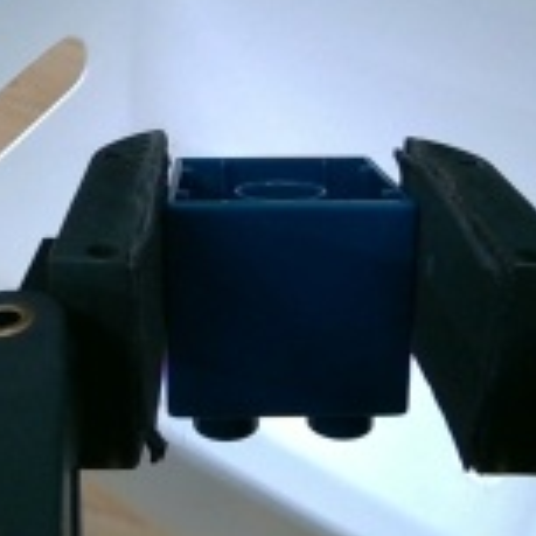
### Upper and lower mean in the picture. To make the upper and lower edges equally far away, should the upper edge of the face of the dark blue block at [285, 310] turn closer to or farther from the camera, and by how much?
Turn it 23° farther from the camera.

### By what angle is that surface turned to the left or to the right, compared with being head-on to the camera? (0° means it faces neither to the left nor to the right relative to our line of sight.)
4° right.

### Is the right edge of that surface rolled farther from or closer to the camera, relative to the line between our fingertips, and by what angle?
1° closer.

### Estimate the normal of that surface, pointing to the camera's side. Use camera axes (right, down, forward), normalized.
(0.05, 0.33, -0.94)

